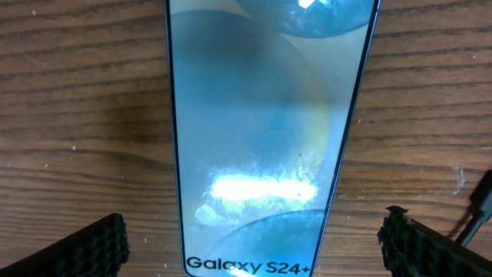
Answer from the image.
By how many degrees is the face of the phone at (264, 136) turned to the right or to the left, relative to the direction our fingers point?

left by 1 degree

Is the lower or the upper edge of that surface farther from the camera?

lower

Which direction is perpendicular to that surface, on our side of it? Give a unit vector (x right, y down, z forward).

[-0.02, 0.42, -0.91]

